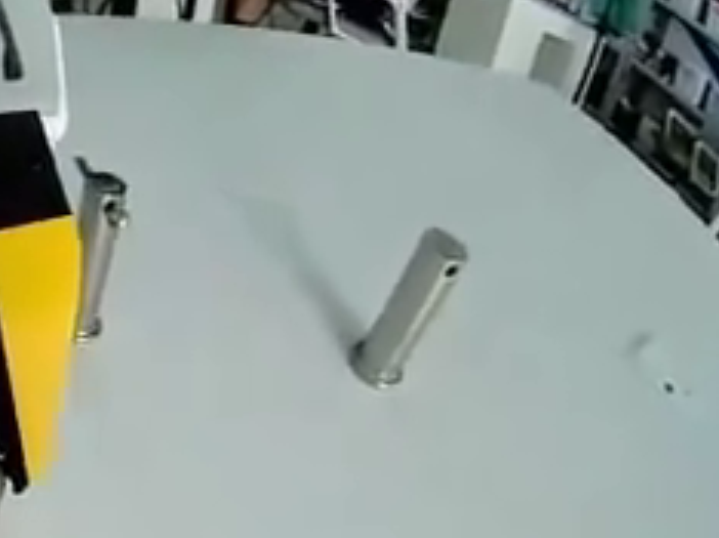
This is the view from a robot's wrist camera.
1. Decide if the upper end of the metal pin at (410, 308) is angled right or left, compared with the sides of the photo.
Right.
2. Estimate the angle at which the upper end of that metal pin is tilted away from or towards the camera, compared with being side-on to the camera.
29° towards the camera.
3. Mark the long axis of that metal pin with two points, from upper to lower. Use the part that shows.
(450, 234) and (366, 380)
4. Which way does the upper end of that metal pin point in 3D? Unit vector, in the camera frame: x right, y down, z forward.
x=0.42, y=-0.77, z=-0.47
